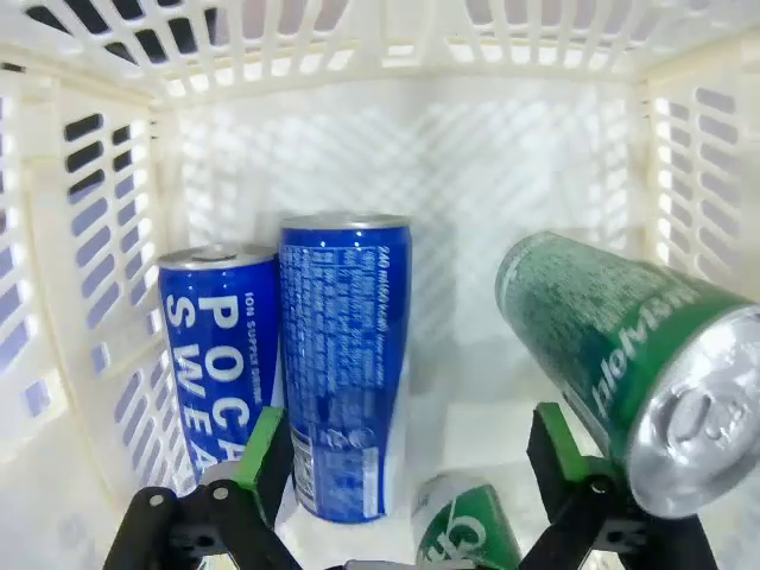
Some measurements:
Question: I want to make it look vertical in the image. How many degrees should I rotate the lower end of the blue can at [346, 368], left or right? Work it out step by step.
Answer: Ends: lower [347, 523]; upper [348, 213]
Result: 0 degrees

